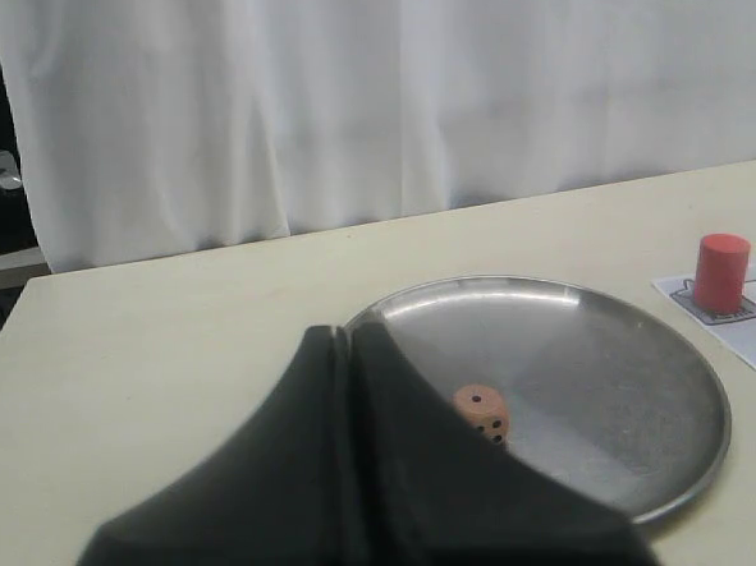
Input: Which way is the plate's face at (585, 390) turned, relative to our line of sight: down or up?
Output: up
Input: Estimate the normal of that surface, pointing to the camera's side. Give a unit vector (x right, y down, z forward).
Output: [-0.06, -0.86, -0.50]
